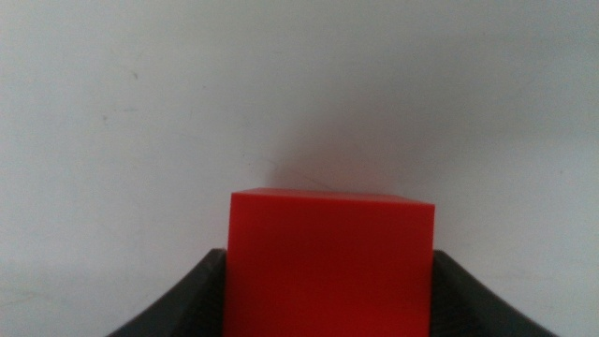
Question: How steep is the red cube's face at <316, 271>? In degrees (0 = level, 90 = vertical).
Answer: 4 degrees

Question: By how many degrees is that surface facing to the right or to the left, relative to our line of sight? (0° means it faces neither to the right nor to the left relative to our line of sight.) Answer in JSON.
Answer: {"direction": "left", "degrees": 1}

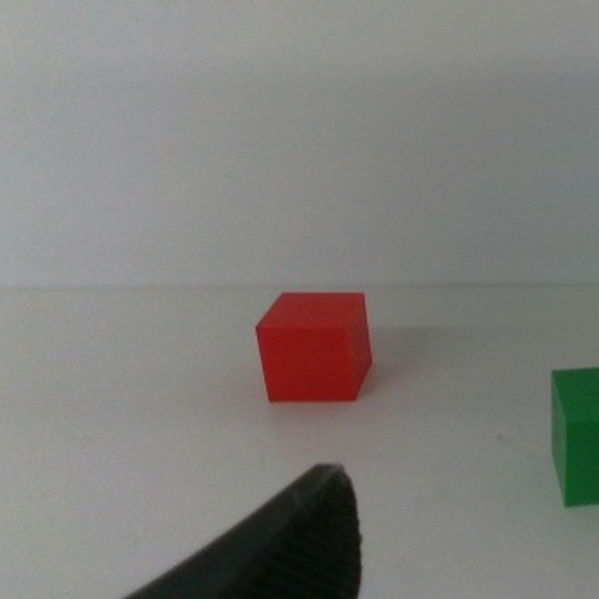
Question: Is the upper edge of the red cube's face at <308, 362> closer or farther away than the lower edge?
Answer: Closer

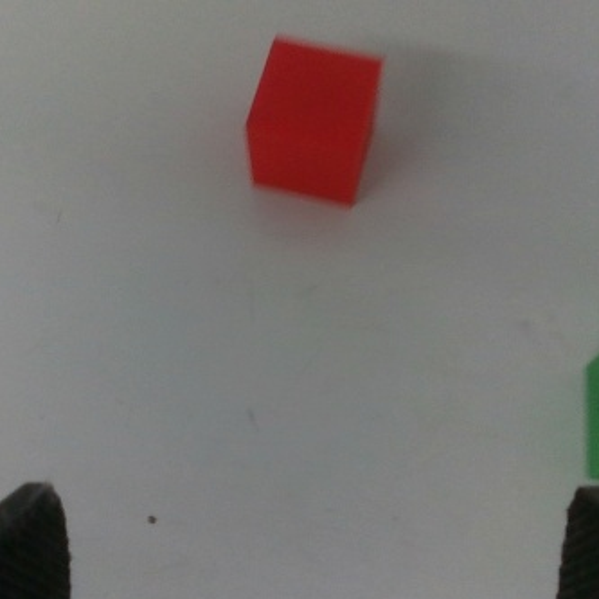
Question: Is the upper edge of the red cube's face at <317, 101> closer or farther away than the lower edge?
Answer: Farther away

